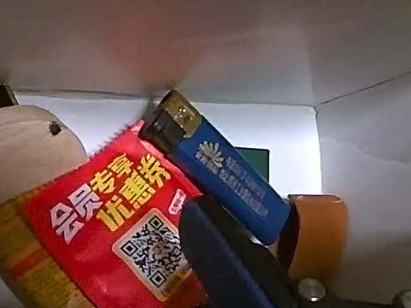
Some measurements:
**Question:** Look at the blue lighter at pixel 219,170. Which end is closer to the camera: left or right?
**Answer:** left

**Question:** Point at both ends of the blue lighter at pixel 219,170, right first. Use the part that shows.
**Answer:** 284,232 and 151,109

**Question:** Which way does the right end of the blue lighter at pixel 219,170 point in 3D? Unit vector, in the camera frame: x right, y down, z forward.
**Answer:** x=0.68, y=0.61, z=0.41

